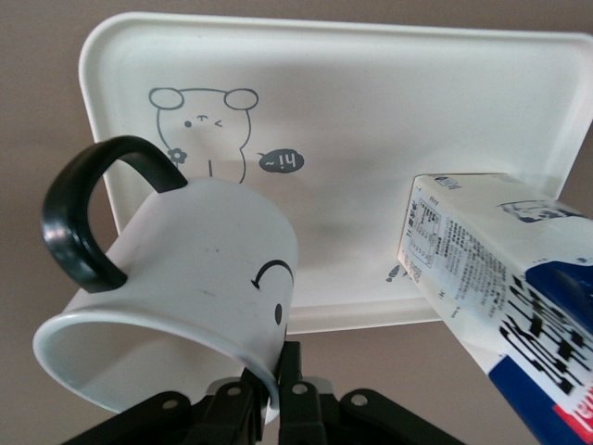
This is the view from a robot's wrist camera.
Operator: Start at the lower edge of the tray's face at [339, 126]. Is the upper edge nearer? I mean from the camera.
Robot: Yes.
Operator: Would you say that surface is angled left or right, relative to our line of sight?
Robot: Right.
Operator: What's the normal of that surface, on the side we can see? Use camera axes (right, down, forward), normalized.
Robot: x=0.14, y=0.49, z=-0.86
